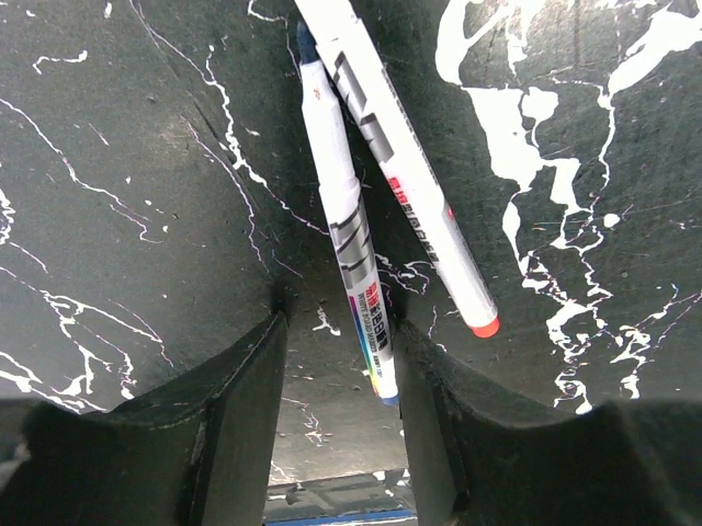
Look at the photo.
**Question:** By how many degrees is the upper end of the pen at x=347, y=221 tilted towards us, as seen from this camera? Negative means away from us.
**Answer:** 39

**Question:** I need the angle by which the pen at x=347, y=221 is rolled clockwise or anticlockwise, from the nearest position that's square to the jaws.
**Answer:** 12° anticlockwise

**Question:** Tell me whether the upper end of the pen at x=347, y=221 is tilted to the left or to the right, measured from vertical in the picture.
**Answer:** to the left

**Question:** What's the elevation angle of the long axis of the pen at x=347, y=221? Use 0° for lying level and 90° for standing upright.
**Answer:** 5°

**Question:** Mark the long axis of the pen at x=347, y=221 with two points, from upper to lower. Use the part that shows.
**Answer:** x=298, y=23 and x=391, y=404

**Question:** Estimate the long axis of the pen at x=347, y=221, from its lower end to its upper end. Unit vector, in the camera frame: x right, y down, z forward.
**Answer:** (-0.20, -0.77, -0.61)

